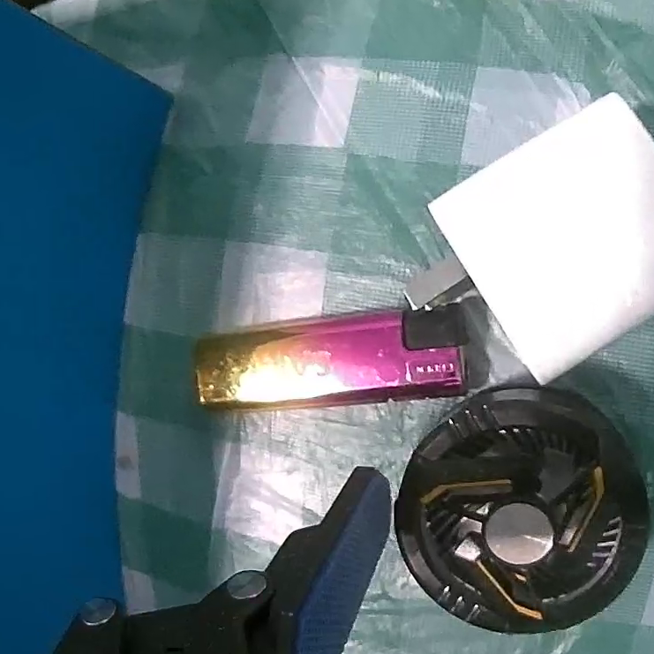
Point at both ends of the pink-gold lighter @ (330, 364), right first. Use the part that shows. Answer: (467, 349) and (195, 378)
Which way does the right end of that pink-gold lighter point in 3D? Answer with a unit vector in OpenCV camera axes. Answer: x=0.91, y=-0.11, z=-0.39
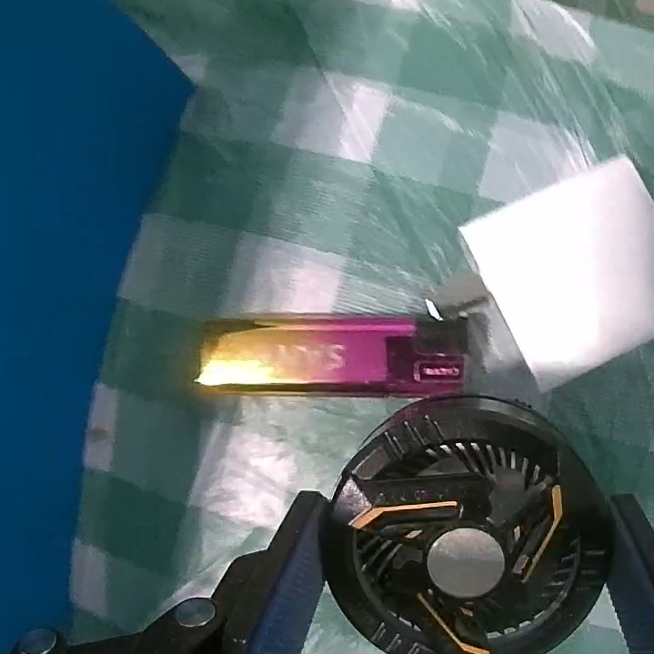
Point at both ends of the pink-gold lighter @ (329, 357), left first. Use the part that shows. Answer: (194, 354) and (465, 361)
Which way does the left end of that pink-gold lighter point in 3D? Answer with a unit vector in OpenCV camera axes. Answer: x=-0.97, y=-0.02, z=0.23
